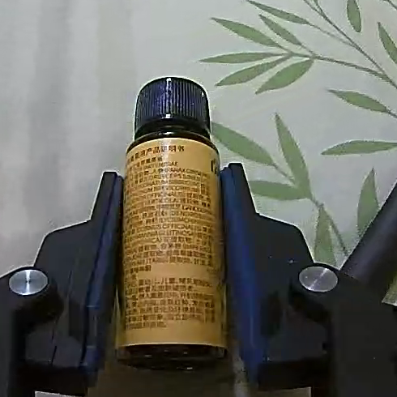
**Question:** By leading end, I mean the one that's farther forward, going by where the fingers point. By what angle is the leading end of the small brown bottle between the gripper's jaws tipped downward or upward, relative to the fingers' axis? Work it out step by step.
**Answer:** Ends: upper (175, 77); lower (168, 368)
Axis, lower to upper (right, down, forward): (0.00, -0.91, 0.42)
Fingers: (-0.06, -0.51, 0.86)
Result: 34 degrees up.

